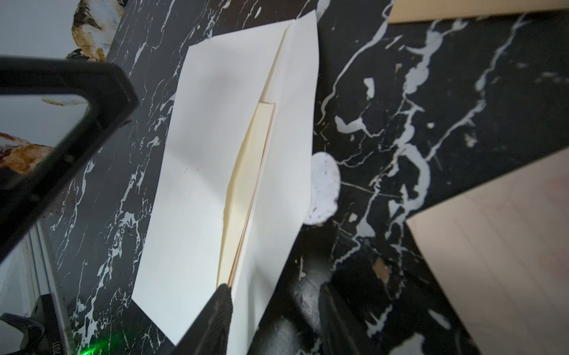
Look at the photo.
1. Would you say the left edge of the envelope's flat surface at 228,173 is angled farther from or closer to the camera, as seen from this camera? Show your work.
Normal (right, down, forward): x=-0.43, y=-0.17, z=-0.89
Result: Farther.
